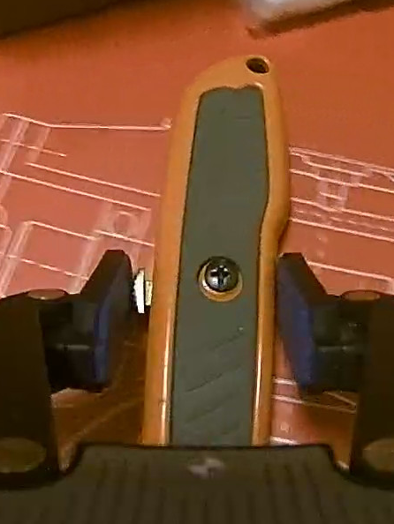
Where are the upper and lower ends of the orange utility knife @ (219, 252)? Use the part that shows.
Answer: (235, 53) and (202, 449)
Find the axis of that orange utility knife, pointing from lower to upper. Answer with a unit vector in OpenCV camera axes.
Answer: [0.09, -0.92, 0.37]
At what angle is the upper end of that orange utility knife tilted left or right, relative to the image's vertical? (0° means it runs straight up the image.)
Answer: 5 degrees right.
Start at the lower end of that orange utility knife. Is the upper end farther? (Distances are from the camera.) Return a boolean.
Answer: True
